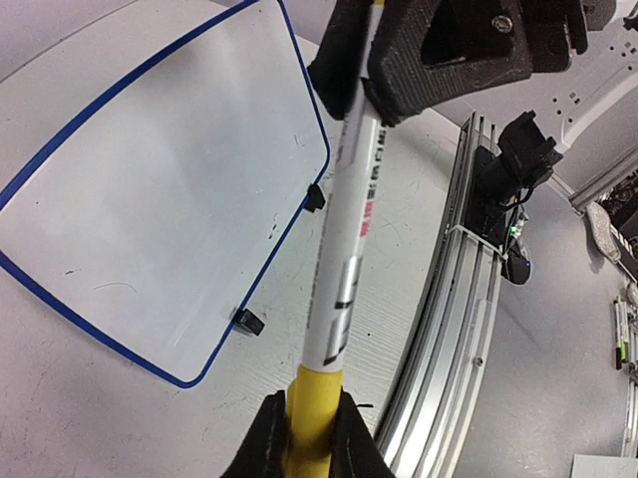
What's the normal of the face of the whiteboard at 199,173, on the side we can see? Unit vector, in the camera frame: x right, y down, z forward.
(0.89, 0.17, -0.43)
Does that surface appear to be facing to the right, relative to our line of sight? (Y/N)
Y
